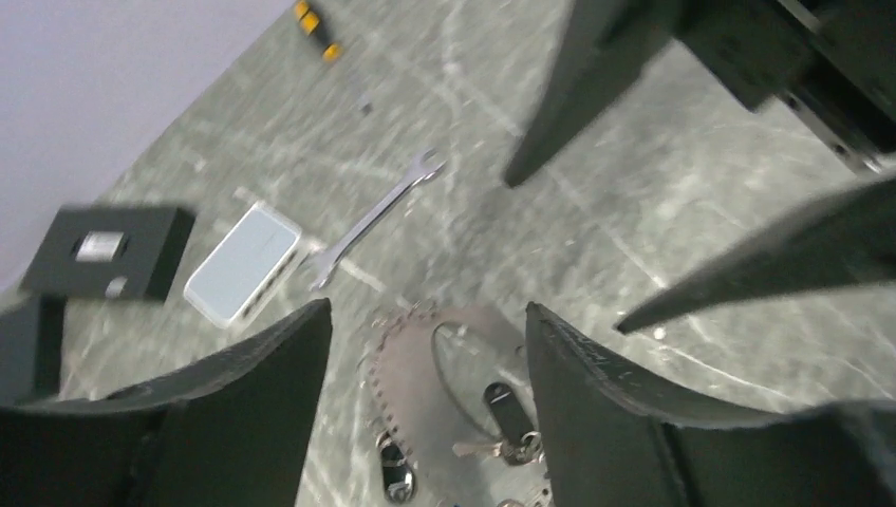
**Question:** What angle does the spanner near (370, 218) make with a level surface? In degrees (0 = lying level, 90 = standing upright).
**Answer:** 0 degrees

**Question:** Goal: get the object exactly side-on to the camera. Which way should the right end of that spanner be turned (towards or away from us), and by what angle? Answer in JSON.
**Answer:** {"turn": "towards", "degrees": 6}

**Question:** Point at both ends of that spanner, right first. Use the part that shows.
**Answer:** (437, 154) and (303, 283)

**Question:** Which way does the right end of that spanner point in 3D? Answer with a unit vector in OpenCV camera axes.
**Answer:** x=0.69, y=-0.70, z=0.16

